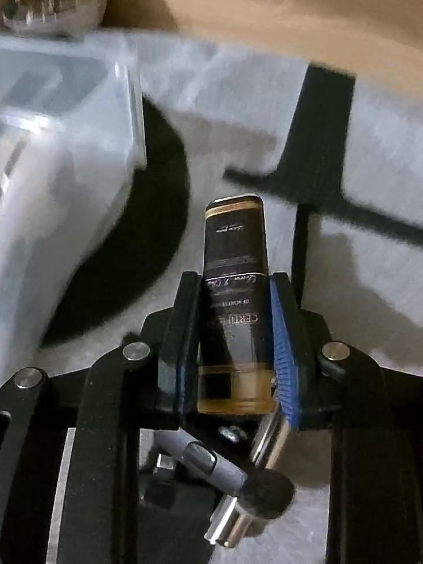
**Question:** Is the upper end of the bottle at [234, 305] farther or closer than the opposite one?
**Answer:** Farther.

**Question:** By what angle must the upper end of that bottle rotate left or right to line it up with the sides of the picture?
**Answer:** 0°.

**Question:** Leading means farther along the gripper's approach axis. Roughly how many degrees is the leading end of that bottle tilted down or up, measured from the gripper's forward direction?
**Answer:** 36° up.

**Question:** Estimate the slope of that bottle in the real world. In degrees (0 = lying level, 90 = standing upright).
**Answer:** 3°.

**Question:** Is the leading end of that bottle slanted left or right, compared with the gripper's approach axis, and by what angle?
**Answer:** 0°.

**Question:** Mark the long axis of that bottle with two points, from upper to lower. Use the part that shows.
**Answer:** [233, 195] and [235, 415]

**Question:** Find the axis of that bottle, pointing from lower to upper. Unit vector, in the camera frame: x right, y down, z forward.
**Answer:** x=0.03, y=-0.91, z=0.42

